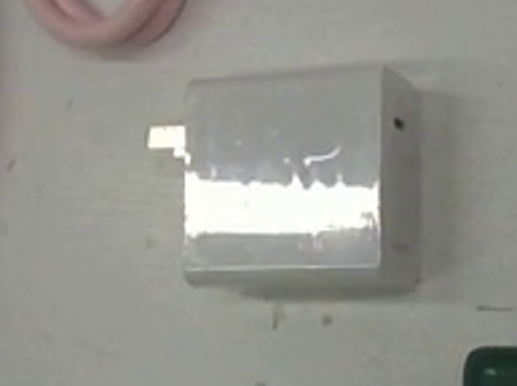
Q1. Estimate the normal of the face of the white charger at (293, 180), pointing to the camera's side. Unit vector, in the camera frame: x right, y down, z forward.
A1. [-0.45, -0.14, -0.88]

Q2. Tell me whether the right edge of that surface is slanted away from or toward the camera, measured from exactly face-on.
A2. toward

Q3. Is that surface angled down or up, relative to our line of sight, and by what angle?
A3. 10 deg up

